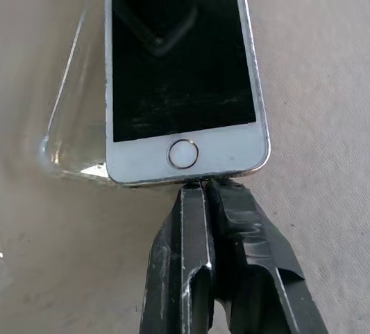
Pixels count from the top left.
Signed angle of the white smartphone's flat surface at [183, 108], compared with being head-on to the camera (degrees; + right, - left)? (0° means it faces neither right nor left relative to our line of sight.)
-11
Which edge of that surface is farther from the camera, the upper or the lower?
The upper edge
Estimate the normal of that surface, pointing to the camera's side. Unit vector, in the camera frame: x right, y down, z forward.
[-0.17, -0.20, -0.97]
